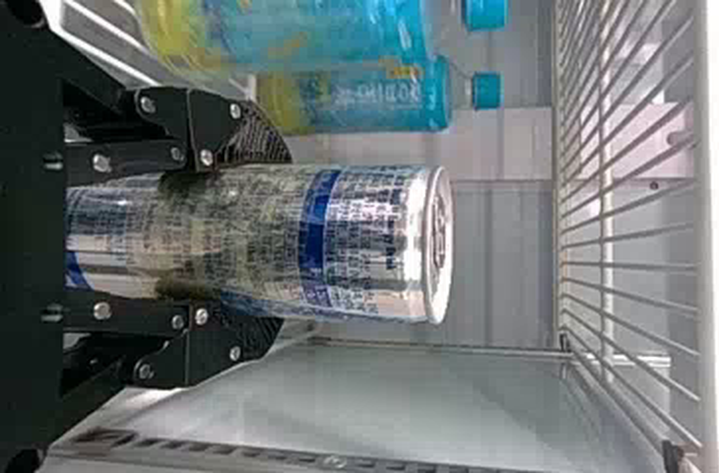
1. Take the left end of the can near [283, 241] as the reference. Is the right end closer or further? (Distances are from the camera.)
closer
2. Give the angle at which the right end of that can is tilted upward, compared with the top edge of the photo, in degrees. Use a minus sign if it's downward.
-4
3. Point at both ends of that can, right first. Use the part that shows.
[452, 253] and [65, 226]
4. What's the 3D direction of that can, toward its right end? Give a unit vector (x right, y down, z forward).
(0.96, 0.06, -0.28)
